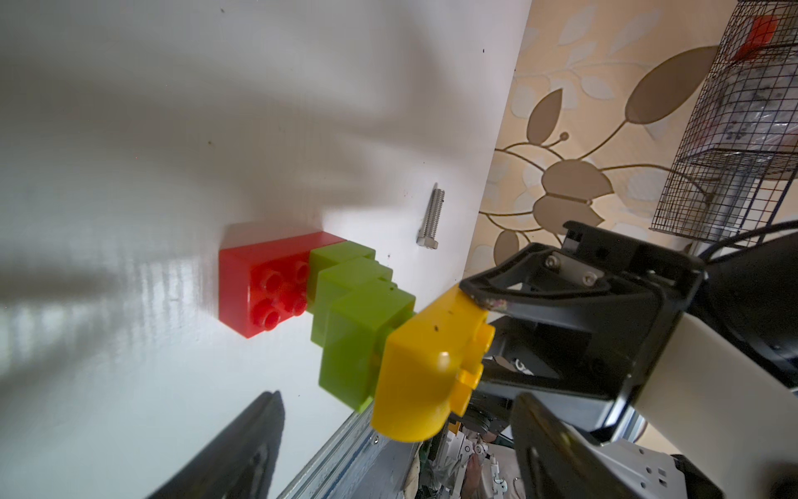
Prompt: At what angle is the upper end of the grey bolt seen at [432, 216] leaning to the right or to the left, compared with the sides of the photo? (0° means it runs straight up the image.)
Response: 15 degrees right

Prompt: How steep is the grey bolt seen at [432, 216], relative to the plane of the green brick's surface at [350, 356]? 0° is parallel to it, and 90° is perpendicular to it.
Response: 14 degrees

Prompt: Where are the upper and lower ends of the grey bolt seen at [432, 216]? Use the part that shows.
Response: [440, 184] and [424, 246]

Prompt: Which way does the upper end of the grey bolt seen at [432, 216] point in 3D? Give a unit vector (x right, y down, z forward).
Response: [0.28, -0.96, 0.05]

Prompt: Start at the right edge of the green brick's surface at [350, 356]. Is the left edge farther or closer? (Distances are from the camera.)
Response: Farther

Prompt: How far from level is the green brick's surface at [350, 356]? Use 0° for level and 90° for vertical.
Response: 88 degrees

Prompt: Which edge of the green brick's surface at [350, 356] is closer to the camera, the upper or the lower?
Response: Upper

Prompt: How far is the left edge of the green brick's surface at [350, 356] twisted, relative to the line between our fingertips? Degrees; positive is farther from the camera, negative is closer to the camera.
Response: 24

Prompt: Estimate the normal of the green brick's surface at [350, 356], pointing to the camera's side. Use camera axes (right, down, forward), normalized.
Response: [-0.40, 0.08, -0.91]

